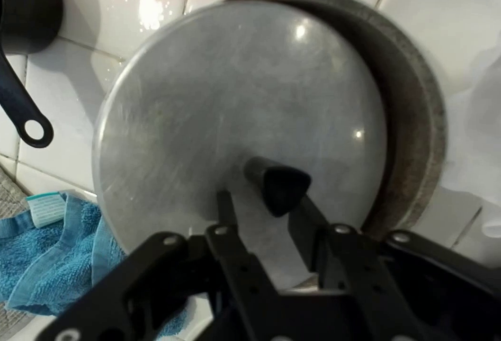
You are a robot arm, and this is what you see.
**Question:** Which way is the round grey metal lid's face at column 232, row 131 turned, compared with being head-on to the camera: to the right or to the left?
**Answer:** To the right.

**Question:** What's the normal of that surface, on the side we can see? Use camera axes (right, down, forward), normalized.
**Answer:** x=0.24, y=0.23, z=-0.94

